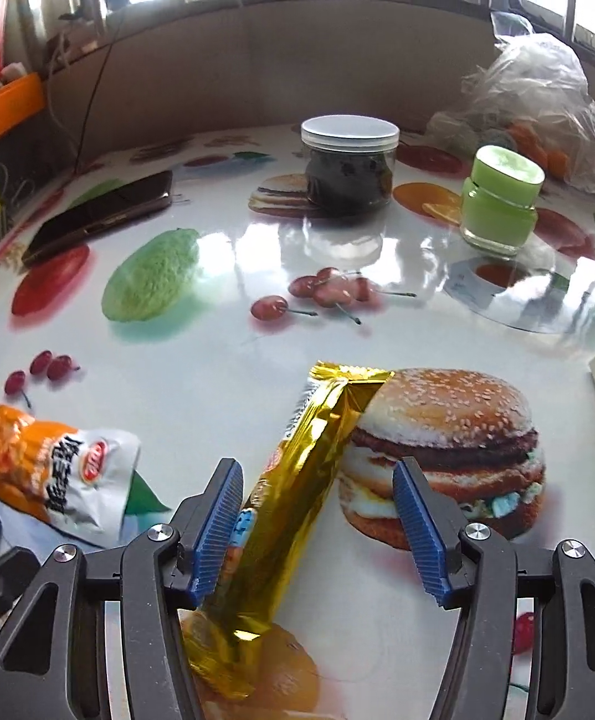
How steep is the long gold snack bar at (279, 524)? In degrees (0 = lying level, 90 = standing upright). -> 2 deg
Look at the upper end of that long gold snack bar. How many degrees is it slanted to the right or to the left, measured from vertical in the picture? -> 24 deg right
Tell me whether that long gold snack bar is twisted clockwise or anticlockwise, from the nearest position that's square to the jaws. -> clockwise
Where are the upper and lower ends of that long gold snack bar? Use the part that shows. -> (351, 355) and (203, 687)
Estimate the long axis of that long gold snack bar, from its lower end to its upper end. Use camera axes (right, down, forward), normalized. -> x=0.40, y=-0.79, z=0.47
